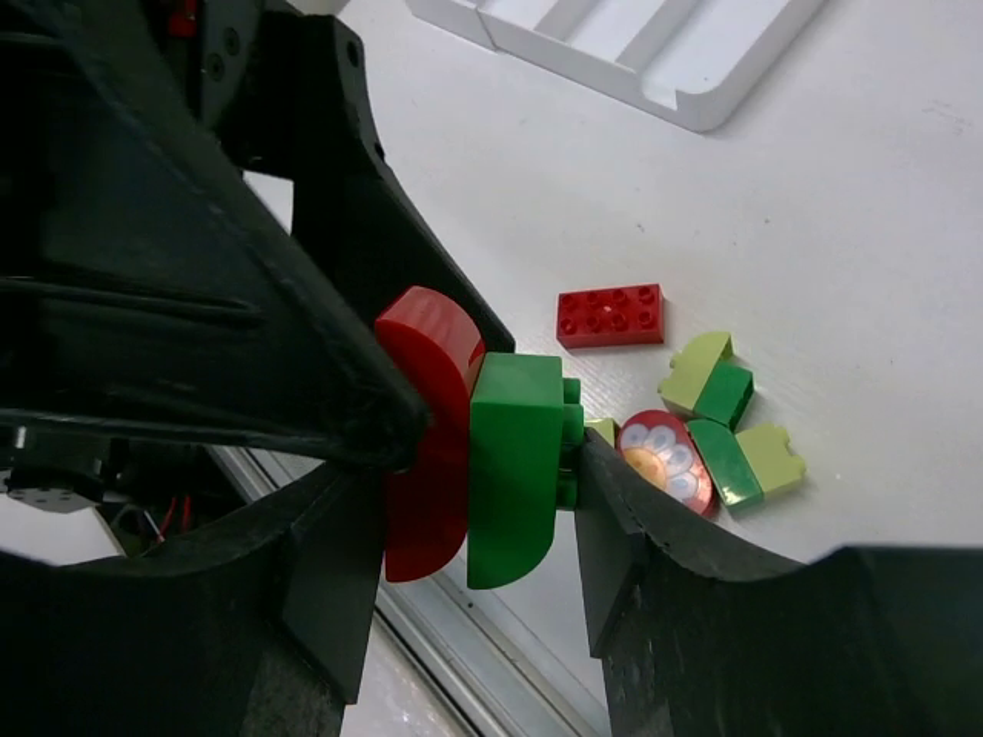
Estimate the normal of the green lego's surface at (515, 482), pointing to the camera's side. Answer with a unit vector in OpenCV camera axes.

(-0.08, 0.38, -0.92)

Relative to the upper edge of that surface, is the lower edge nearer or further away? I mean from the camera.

Further away

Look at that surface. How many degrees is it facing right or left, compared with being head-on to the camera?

3 degrees left

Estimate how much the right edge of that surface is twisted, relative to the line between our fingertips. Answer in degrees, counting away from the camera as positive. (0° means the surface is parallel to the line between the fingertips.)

-3

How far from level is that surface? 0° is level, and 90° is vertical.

45 degrees

